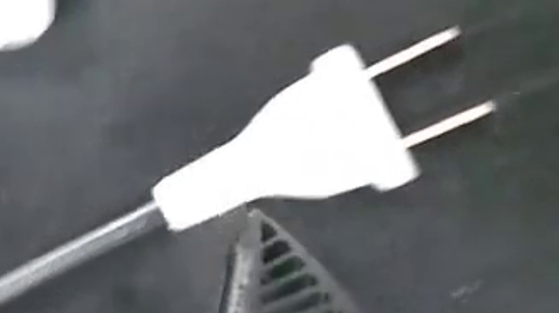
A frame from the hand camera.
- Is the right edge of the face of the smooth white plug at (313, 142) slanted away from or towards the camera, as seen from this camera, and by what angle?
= Towards the camera by 6°.
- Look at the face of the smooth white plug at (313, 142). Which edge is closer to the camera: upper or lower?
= The upper edge.
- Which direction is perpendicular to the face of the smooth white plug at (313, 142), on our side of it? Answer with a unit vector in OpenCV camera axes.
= x=-0.14, y=0.23, z=-0.96
